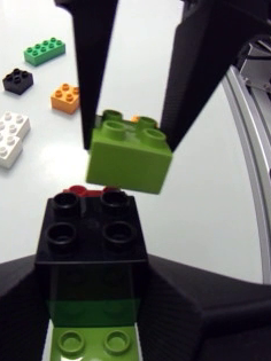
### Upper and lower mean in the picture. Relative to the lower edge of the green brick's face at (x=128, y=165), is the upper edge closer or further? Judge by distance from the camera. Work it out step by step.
Normal (right, down, forward): (0.08, 0.56, -0.82)
Result: closer

